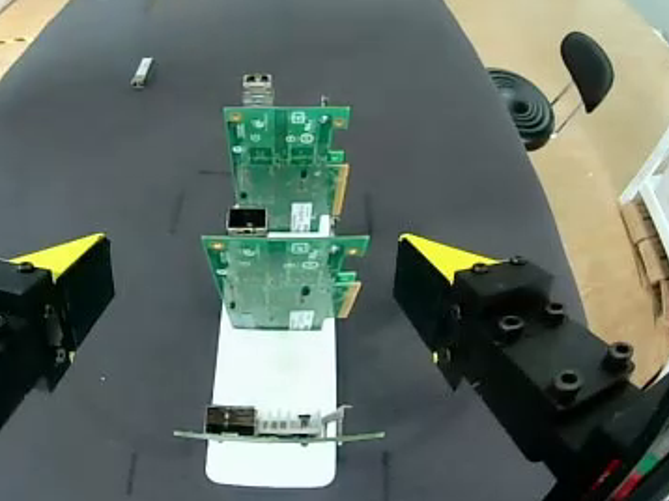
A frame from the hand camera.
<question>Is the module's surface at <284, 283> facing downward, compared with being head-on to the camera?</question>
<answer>yes</answer>
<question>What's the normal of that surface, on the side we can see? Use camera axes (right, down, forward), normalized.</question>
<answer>[0.07, 0.87, -0.48]</answer>
